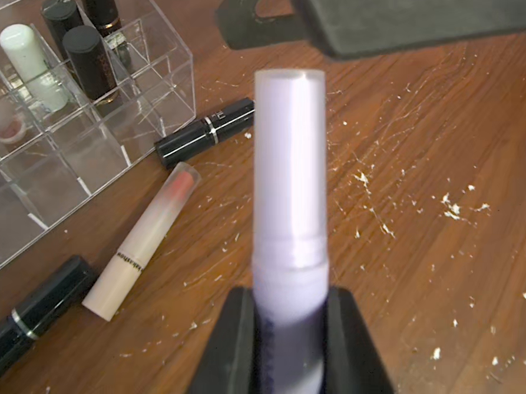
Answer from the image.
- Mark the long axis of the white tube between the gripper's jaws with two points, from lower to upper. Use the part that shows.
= (290, 393) and (288, 69)
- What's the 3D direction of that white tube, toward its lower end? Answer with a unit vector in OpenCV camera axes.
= x=0.01, y=0.99, z=0.13
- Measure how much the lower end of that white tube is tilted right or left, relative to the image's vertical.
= 0°
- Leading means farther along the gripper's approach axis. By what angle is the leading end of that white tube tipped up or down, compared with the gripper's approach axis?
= 54° up
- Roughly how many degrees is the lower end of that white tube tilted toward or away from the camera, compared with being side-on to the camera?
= 11° away
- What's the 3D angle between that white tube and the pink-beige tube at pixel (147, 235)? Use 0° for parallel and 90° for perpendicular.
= 40°
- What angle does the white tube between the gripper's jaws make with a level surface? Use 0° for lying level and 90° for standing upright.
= 26°
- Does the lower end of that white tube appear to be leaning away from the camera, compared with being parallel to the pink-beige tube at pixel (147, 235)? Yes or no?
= yes
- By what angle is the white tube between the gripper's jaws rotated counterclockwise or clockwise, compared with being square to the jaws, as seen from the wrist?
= 0°
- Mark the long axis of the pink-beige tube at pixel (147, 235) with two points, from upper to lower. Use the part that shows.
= (192, 167) and (95, 314)
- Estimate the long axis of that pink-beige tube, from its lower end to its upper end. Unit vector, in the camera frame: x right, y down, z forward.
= x=0.47, y=-0.82, z=0.33
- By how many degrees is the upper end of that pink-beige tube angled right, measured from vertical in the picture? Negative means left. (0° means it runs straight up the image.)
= 34
